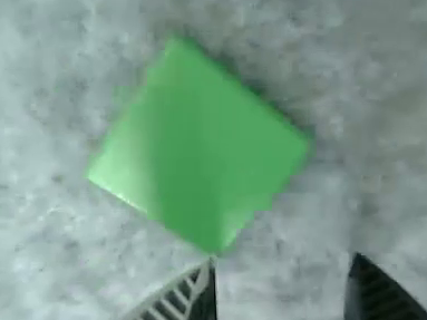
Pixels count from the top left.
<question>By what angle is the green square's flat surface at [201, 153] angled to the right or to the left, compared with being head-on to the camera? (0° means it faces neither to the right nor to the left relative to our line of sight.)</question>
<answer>Left by 6 degrees.</answer>
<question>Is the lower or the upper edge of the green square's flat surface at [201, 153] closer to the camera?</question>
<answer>Upper.</answer>
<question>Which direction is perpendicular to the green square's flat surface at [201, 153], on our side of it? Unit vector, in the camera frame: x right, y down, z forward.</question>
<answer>(-0.07, 0.30, -0.95)</answer>
